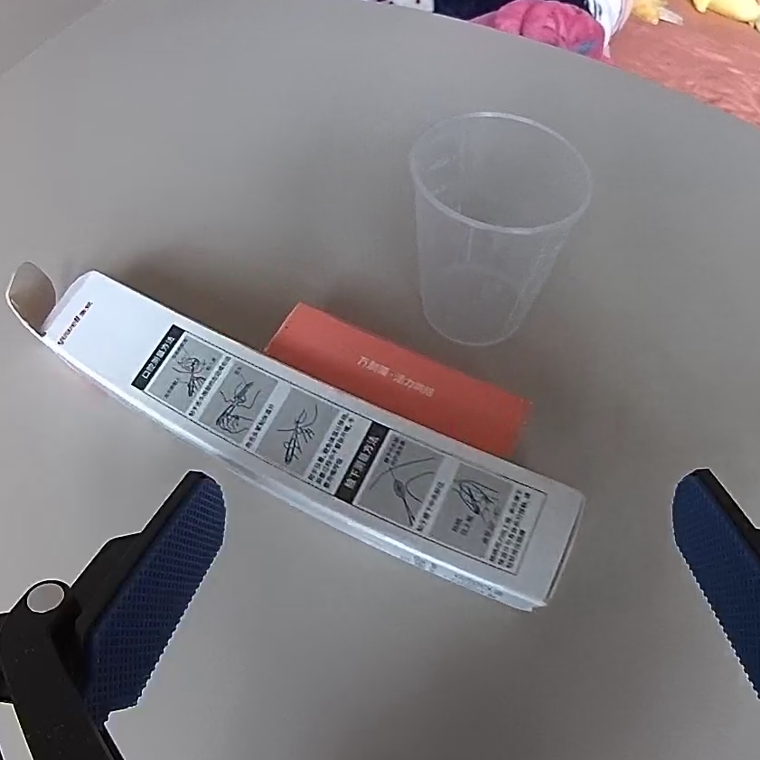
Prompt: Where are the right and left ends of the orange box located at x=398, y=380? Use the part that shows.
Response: x=523, y=434 and x=274, y=324

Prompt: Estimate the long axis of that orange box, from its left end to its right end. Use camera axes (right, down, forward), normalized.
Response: x=0.89, y=0.40, z=-0.22

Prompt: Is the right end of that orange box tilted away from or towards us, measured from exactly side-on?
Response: towards

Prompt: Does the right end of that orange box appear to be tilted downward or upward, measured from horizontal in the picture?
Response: down

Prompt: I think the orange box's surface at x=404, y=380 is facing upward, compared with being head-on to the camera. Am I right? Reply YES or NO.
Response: YES

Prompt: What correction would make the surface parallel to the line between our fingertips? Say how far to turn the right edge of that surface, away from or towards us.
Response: turn it towards us by 5 degrees

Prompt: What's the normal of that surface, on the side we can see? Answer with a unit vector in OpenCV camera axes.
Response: x=-0.01, y=-0.46, z=-0.89

